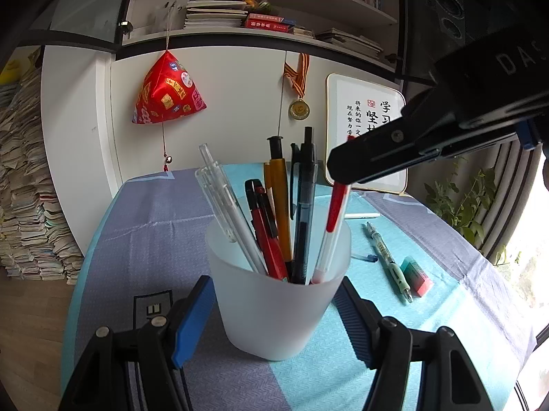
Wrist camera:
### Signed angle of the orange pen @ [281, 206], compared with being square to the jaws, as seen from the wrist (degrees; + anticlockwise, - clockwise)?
6

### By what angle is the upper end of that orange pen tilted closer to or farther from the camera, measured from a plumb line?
22 degrees farther.

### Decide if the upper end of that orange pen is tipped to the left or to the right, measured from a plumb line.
Left.

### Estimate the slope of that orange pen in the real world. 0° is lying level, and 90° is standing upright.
65 degrees.

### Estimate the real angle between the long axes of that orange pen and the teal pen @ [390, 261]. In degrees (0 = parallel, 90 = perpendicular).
68 degrees.

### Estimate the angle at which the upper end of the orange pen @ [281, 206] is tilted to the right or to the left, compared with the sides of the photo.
5 degrees left.

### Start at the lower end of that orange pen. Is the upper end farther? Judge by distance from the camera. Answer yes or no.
No.

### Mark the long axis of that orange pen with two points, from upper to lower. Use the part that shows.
[275, 136] and [287, 275]

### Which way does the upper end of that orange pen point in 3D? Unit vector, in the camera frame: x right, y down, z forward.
[-0.10, -0.99, -0.14]

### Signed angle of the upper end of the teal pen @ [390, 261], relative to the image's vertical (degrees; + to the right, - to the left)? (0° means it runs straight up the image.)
-29

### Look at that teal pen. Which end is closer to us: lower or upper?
Lower.

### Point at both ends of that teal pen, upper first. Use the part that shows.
[366, 222] and [411, 302]

